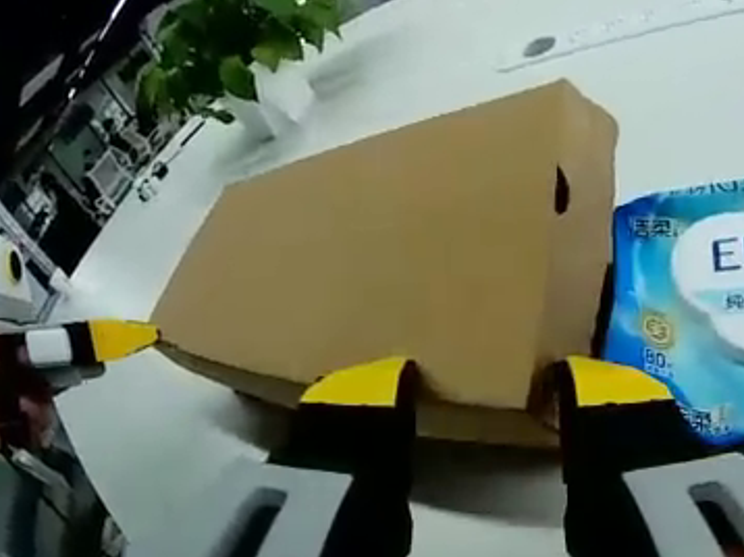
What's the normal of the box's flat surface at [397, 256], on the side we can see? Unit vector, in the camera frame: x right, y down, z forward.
x=-0.61, y=-0.47, z=-0.64
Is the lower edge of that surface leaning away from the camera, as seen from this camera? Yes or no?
No.
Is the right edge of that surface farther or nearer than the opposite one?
Nearer.
